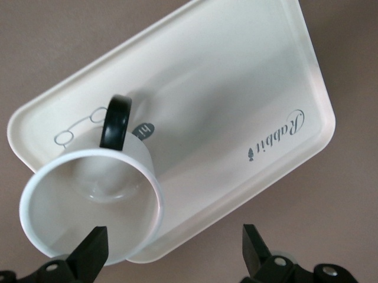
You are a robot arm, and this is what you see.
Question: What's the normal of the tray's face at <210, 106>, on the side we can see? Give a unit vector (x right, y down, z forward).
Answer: (0.22, 0.29, -0.93)

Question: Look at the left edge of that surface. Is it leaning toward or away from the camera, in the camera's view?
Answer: Toward

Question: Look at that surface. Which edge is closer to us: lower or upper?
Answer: Upper

